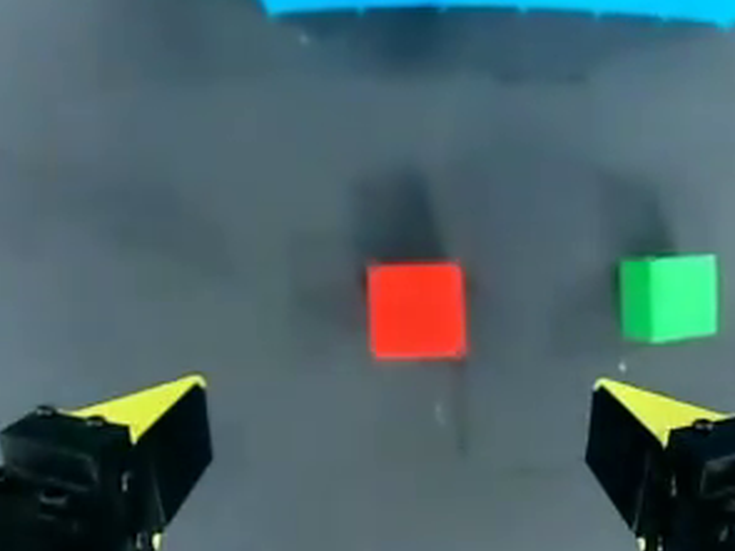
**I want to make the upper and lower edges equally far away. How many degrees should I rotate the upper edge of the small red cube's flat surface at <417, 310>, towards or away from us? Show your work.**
Normal (right, down, forward): (-0.06, 0.02, -1.00)
Result: turn it away from us by 5°

